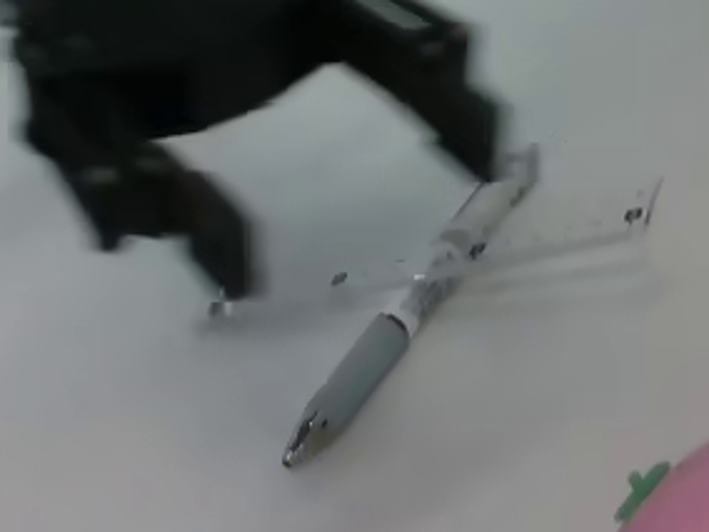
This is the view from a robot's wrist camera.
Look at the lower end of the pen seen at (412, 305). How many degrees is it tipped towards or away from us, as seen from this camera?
39 degrees towards
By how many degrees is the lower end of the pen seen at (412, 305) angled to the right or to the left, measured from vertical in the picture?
38 degrees left
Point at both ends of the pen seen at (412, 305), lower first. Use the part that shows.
(287, 467) and (534, 149)
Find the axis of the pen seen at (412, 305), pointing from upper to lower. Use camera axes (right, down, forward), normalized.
[-0.51, 0.60, -0.61]
